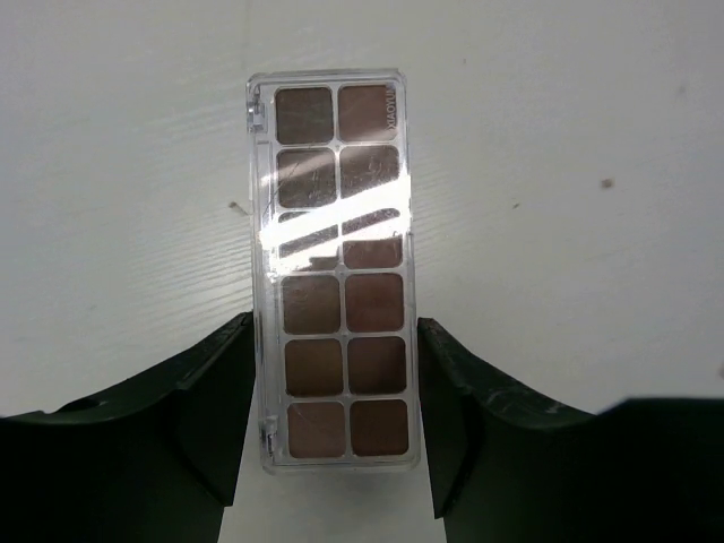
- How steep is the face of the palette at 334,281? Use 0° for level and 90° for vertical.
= 7°
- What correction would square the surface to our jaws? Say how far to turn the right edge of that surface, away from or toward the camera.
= turn it away from the camera by 1°
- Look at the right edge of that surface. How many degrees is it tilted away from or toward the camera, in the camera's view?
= toward by 4°
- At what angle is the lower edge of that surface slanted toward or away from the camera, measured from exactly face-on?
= away by 2°
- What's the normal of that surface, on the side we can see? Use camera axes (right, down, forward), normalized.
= (0.00, 0.01, -1.00)
